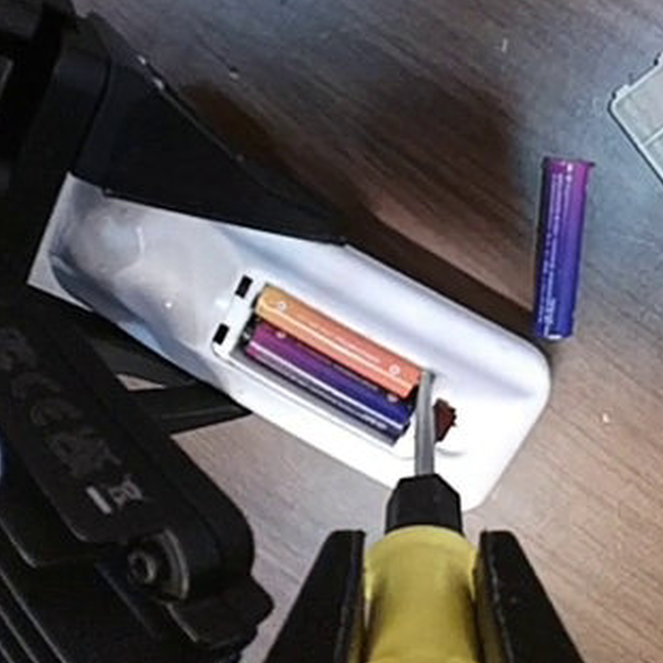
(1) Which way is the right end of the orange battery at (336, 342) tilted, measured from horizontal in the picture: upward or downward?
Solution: down
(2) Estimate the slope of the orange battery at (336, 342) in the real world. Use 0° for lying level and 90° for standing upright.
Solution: 8 degrees
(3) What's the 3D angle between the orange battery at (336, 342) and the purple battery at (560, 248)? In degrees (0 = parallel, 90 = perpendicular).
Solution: 62 degrees
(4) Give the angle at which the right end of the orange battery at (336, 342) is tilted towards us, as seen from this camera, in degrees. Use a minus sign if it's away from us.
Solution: 0
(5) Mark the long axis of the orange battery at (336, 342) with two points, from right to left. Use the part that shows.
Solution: (415, 386) and (258, 296)
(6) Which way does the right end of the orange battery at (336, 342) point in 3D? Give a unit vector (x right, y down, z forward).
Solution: (0.87, 0.50, -0.01)
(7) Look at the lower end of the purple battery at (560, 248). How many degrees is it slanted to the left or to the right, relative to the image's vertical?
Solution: 3 degrees left
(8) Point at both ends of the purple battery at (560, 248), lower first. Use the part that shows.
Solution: (554, 338) and (564, 159)
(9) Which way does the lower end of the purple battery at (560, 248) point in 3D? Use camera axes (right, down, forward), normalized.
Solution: (-0.01, 0.97, 0.25)
